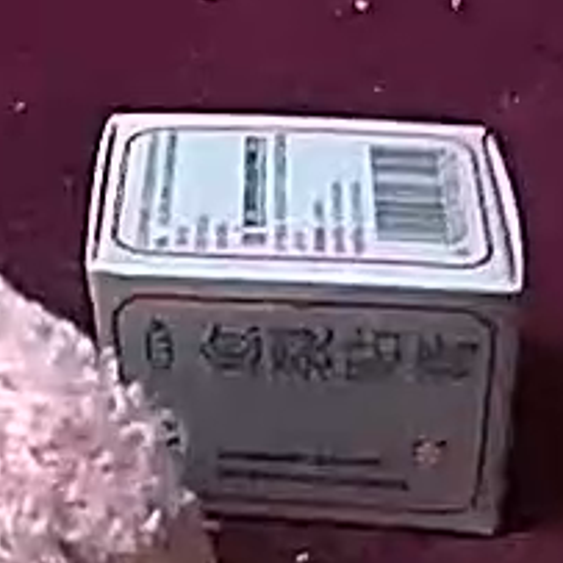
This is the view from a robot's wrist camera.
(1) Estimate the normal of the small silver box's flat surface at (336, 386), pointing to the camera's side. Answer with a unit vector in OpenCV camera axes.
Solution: x=-0.01, y=0.53, z=-0.85
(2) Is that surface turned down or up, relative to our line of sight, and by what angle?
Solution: 35° down
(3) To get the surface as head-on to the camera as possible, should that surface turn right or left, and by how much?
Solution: 0°
